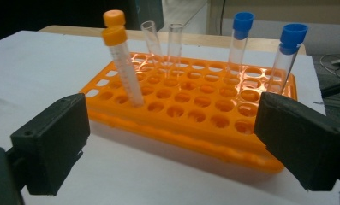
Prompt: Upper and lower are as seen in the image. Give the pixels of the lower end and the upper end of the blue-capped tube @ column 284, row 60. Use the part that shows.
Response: column 273, row 92 and column 297, row 23

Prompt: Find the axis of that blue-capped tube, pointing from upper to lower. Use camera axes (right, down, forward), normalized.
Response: (0.22, 0.56, 0.80)

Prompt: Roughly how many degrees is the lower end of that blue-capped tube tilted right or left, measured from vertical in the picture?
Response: 19 degrees left

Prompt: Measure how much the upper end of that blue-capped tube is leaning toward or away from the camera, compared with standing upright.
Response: 15 degrees toward the camera

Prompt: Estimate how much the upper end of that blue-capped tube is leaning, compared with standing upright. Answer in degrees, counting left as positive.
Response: 1

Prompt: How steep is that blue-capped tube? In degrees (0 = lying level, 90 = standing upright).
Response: 75 degrees

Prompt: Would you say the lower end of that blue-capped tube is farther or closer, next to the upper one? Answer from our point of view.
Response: farther

